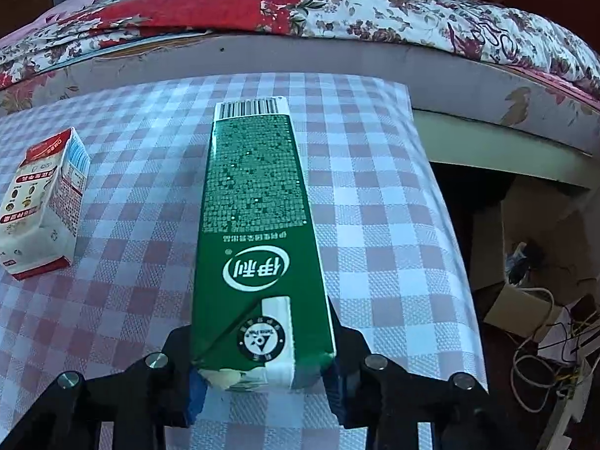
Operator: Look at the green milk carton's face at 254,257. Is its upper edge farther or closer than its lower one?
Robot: Farther.
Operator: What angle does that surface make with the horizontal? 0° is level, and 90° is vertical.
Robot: 3 degrees.
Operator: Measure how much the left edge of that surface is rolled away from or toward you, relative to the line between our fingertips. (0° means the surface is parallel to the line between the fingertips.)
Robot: 4 degrees away.
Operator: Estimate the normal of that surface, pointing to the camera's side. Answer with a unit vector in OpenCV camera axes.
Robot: (0.03, -0.58, -0.81)
